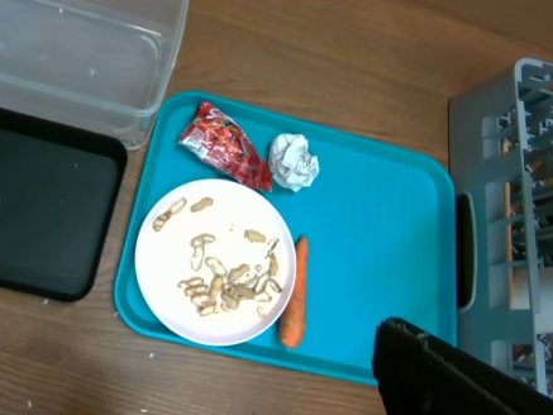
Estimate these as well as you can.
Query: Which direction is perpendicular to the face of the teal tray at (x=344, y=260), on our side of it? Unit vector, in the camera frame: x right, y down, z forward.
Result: x=0.39, y=-0.25, z=-0.88
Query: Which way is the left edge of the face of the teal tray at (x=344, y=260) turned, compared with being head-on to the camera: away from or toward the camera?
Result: Toward
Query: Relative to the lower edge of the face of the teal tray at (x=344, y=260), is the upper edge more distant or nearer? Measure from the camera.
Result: More distant
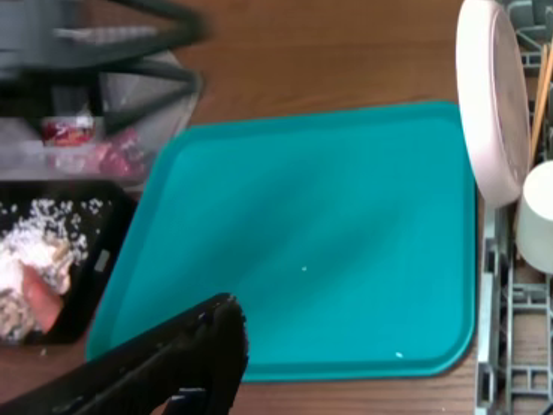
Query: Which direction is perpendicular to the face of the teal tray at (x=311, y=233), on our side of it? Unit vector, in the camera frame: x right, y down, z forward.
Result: x=-0.48, y=-0.42, z=-0.77
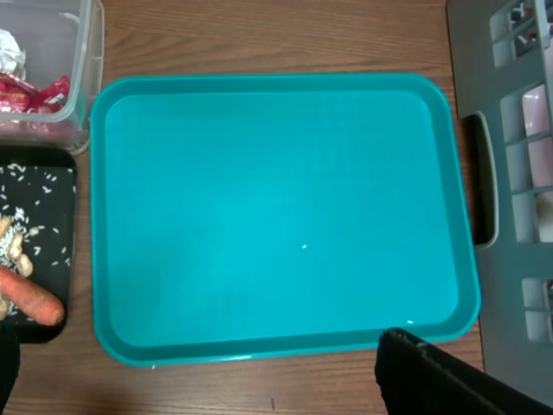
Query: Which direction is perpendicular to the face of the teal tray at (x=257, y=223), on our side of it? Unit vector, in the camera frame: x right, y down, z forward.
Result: x=0.28, y=-0.15, z=-0.95
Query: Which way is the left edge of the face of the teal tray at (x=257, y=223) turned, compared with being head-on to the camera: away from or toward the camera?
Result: Toward
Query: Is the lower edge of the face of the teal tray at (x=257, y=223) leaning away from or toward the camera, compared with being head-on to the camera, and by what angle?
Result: Toward by 7°
